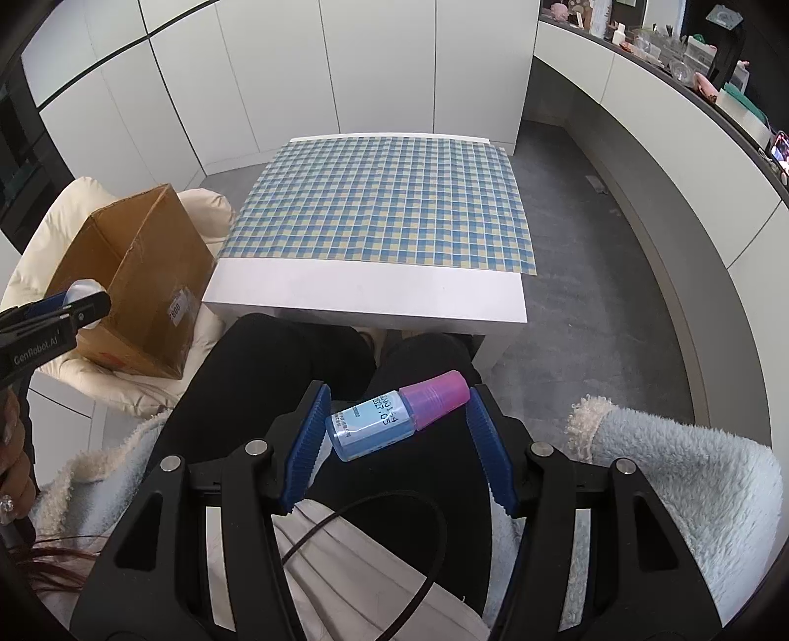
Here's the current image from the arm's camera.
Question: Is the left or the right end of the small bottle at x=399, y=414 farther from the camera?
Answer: Right.

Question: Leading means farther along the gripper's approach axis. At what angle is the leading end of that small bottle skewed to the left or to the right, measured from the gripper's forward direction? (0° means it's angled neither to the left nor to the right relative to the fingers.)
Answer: 62° right.

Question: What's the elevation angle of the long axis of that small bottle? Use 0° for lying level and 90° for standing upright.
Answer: 13°.

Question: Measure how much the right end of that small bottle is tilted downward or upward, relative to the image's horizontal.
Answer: 26° up.

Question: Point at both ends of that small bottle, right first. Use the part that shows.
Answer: x=464, y=380 and x=332, y=444

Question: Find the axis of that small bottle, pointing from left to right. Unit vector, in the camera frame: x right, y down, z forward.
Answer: x=0.87, y=-0.32, z=0.38

